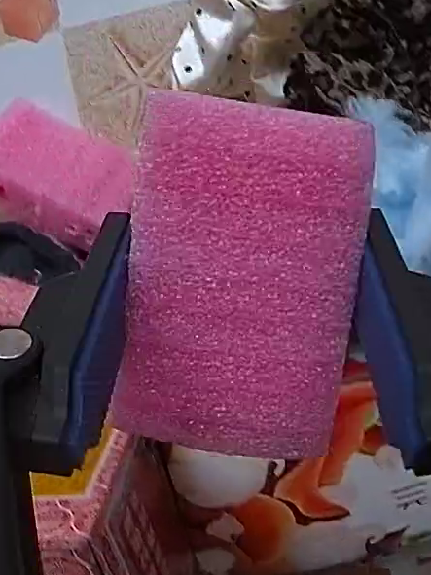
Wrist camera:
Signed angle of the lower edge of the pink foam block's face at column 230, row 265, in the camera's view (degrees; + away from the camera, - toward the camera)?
11
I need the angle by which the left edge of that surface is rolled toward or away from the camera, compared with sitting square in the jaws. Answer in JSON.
{"direction": "toward", "degrees": 3}
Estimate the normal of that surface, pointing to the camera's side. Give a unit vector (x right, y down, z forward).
[0.02, 0.23, -0.97]
